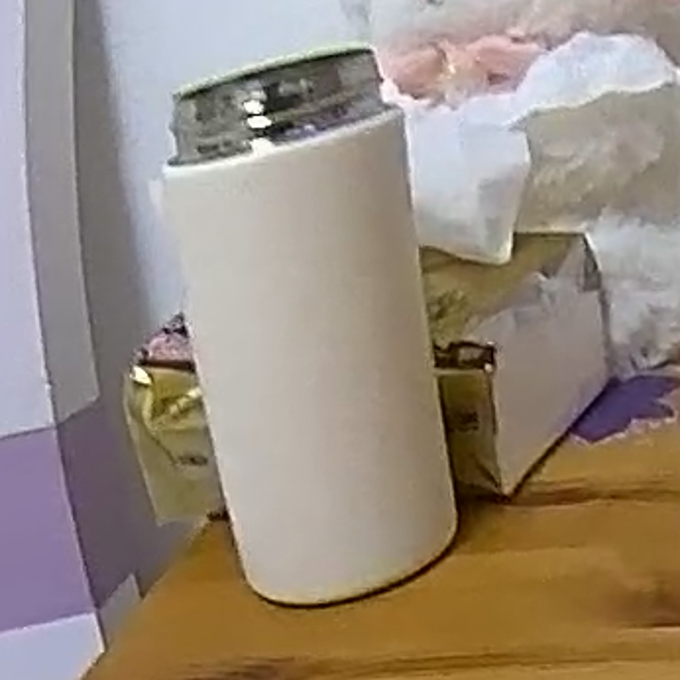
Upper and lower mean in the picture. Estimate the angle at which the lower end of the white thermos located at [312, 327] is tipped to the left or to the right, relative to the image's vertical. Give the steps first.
Ends: lower [348, 602]; upper [293, 56]
Result: To the right by 6°
